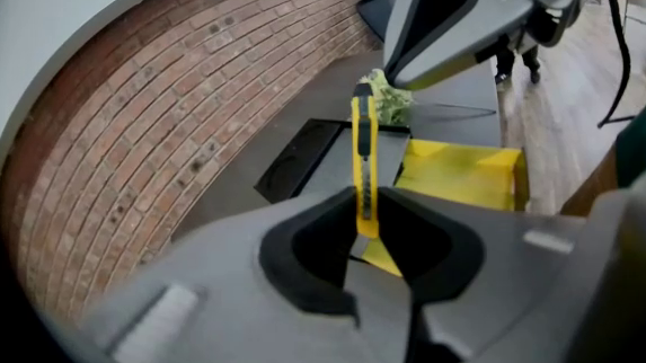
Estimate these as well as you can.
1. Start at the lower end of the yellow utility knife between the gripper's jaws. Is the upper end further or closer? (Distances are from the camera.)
Closer
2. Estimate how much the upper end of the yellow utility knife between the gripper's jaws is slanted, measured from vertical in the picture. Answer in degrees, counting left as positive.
2
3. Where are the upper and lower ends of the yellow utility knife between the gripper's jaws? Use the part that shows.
(363, 83) and (368, 237)
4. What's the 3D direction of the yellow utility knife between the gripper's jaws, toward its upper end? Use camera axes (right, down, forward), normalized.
(-0.06, -0.95, -0.32)
